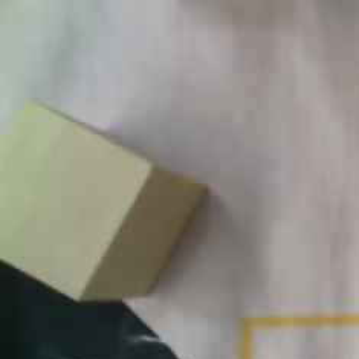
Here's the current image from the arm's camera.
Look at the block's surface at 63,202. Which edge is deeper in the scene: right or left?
left

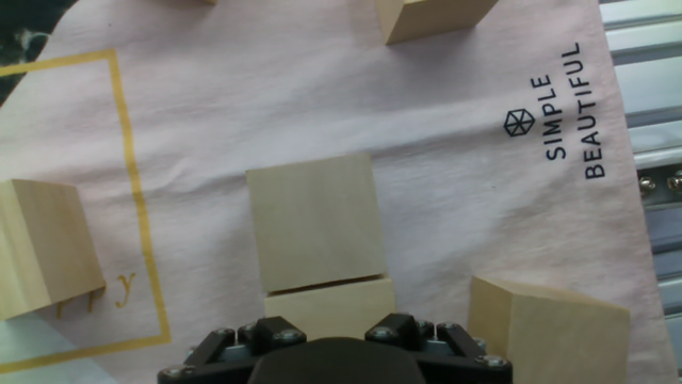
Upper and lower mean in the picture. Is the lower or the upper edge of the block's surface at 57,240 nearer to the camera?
lower

